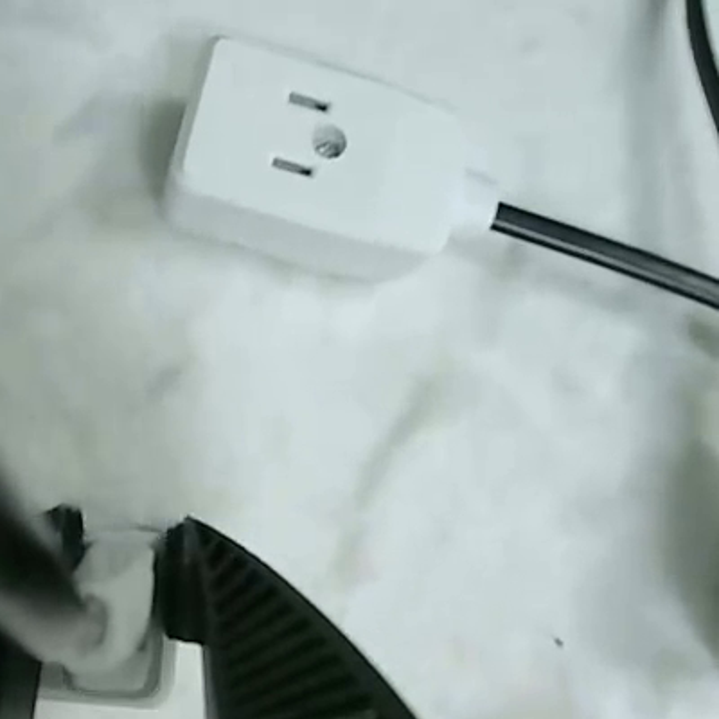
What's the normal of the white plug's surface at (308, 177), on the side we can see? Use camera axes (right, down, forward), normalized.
x=0.30, y=-0.17, z=-0.94

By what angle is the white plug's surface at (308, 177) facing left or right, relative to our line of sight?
15 deg right

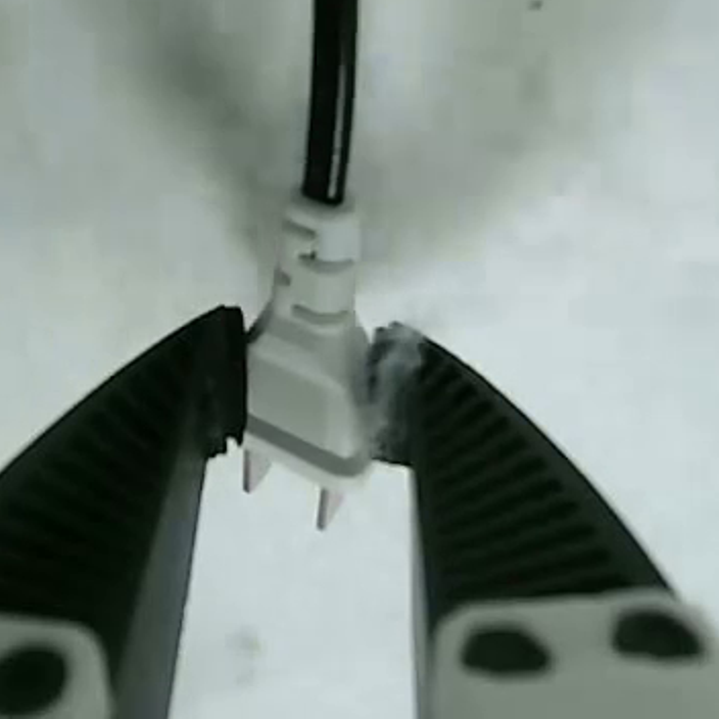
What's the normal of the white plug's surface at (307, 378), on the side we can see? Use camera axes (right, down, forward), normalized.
x=-0.33, y=0.38, z=-0.86

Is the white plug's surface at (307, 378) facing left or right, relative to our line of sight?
left

